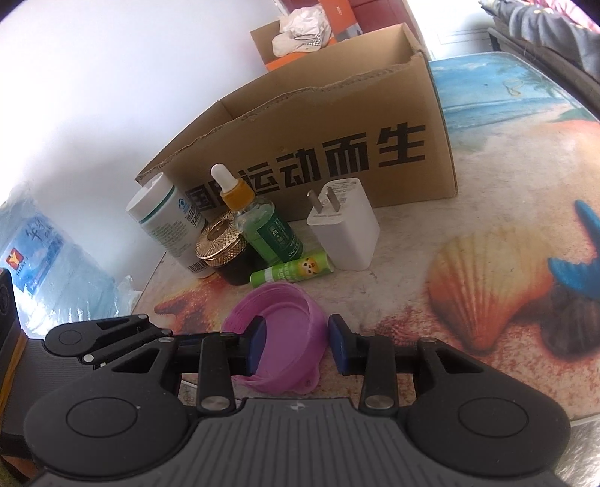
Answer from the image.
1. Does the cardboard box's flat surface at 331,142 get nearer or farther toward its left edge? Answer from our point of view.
farther
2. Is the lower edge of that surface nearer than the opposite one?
no
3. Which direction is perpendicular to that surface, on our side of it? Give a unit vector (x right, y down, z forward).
x=-0.26, y=0.79, z=-0.56
